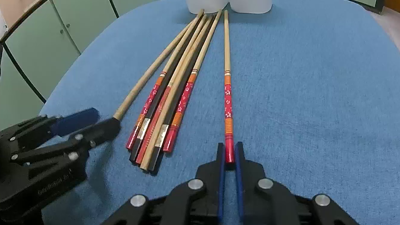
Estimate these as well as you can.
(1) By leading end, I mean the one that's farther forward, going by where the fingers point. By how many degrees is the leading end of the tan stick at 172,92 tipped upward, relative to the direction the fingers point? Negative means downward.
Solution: 38
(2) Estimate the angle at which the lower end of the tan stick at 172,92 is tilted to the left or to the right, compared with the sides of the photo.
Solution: to the left by 24 degrees
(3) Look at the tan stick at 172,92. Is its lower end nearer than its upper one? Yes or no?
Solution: yes
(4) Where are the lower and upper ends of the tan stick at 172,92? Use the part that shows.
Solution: 142,169 and 209,19
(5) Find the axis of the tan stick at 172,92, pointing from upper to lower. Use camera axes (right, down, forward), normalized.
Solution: x=-0.25, y=0.82, z=-0.52
